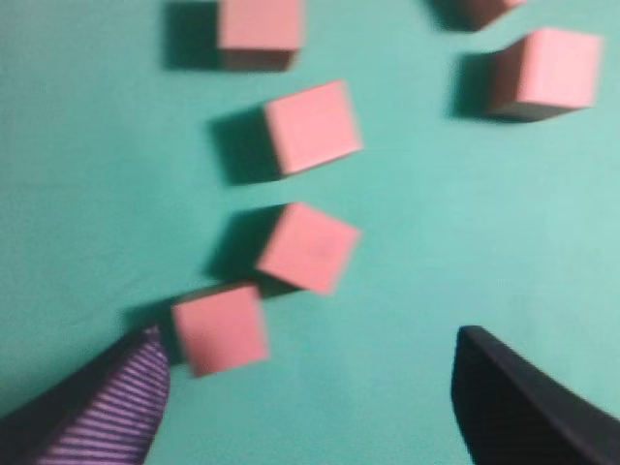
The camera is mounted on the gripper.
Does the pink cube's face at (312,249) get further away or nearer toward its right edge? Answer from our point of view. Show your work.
Normal (right, down, forward): (0.19, 0.06, -0.98)
Result: further away
